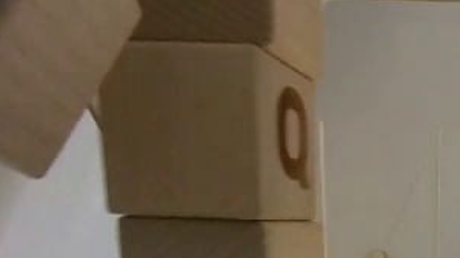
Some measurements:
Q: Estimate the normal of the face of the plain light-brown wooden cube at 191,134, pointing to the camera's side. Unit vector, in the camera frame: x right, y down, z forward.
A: [-0.36, -0.04, -0.93]
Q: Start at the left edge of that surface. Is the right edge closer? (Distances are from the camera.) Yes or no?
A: yes
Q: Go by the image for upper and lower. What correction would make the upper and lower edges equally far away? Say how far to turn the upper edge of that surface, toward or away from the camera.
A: turn it 1° toward the camera
